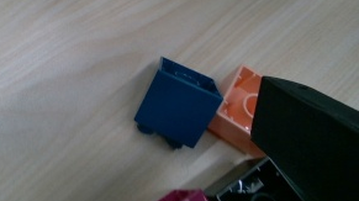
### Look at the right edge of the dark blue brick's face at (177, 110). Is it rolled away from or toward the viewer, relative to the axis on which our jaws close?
toward

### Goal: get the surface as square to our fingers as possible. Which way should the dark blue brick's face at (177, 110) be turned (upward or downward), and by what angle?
turn it down by 2°

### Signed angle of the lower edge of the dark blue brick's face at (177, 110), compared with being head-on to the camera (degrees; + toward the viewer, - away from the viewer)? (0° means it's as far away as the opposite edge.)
-23

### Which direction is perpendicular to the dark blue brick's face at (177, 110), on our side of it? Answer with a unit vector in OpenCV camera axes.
[0.01, 0.35, -0.94]

